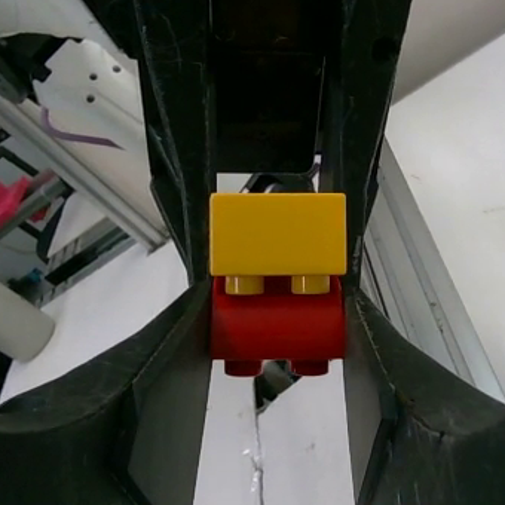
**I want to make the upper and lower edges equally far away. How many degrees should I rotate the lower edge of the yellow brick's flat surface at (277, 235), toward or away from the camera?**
Turn it 6 degrees away from the camera

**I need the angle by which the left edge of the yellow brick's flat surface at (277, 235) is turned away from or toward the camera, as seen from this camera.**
2 degrees toward the camera

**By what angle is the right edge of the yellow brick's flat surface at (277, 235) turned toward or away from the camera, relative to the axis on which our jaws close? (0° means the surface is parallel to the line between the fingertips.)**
5 degrees away from the camera

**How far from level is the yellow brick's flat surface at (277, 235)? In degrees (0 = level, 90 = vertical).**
55 degrees

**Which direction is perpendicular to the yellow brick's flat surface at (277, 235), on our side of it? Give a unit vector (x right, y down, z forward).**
x=0.00, y=-0.07, z=-1.00

